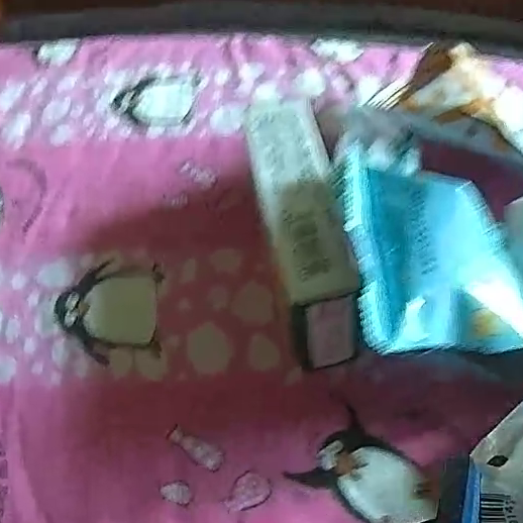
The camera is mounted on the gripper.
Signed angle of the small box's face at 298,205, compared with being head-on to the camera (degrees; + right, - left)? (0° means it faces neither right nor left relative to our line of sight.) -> -6
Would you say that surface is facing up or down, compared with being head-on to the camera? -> Up
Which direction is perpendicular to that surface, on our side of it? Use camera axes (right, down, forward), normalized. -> x=-0.14, y=-0.58, z=-0.80
